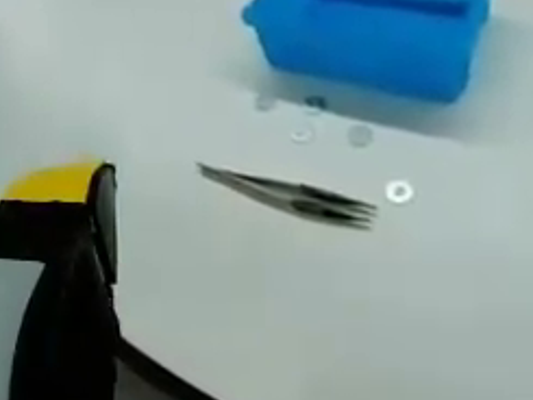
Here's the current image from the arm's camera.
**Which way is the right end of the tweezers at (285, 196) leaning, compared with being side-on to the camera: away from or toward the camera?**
toward the camera

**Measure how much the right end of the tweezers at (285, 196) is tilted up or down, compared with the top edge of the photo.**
16 degrees down

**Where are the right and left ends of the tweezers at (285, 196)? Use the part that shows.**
(374, 218) and (197, 168)

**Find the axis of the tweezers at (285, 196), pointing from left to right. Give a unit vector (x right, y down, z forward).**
x=0.86, y=0.25, z=-0.45

